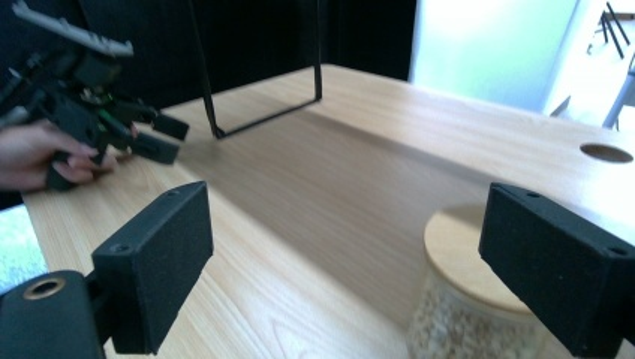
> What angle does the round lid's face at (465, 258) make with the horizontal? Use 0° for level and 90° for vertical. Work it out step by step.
Normal (right, down, forward): x=-0.01, y=-0.83, z=-0.55
Up: x=-0.02, y=-0.84, z=-0.55
Result: 1 degree
